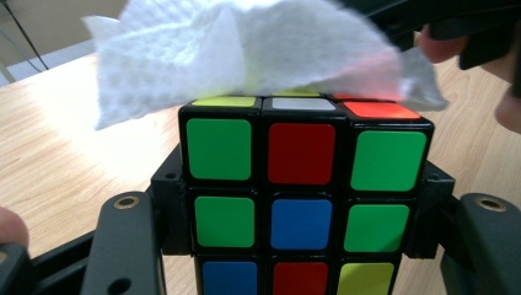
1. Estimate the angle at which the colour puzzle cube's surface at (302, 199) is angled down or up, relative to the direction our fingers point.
Down by 1°.
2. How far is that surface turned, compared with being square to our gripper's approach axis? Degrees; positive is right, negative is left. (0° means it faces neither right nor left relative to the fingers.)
-3
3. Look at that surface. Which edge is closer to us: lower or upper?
Upper.
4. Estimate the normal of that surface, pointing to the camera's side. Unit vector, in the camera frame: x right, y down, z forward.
x=-0.05, y=0.31, z=-0.95
